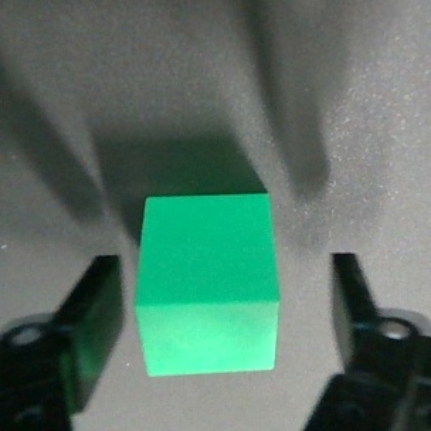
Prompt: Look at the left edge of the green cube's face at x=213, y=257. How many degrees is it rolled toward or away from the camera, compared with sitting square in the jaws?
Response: 2 degrees toward

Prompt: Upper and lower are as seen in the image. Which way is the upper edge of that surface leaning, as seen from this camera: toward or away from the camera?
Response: away

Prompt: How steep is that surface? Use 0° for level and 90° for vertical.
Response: 88 degrees

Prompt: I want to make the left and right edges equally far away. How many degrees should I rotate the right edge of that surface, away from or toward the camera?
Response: turn it 3 degrees away from the camera

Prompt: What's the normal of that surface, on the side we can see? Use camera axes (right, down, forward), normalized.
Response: (-0.04, -0.61, -0.79)

